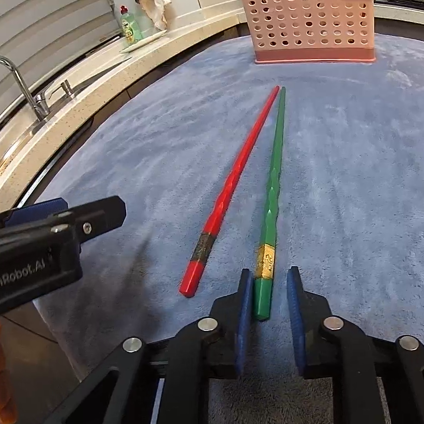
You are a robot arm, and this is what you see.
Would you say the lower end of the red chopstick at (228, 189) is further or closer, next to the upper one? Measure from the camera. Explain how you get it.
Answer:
Ends: lower (184, 296); upper (278, 85)
Axis, upper to lower (right, down, forward): x=-0.35, y=0.79, z=-0.51
Result: closer
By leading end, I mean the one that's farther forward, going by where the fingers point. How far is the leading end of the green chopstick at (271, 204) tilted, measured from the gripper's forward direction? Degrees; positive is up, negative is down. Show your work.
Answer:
Ends: upper (283, 87); lower (260, 321)
Axis, lower to upper (right, down, forward): x=0.22, y=-0.79, z=0.57
Fingers: x=0.23, y=-0.24, z=0.94
Result: 39
